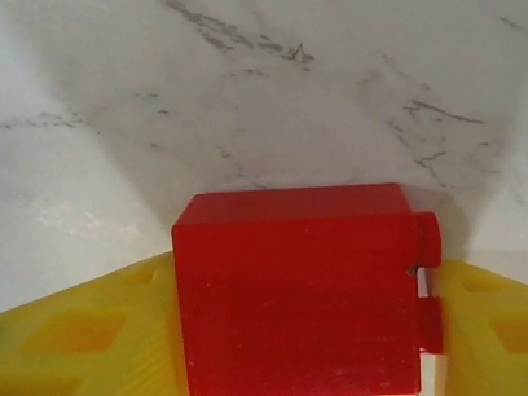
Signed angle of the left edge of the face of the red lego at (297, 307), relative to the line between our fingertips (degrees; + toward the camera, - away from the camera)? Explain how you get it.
Normal (right, down, forward): (-0.10, 0.29, -0.95)
Line between the fingertips: (1.00, 0.01, -0.10)
Result: 0
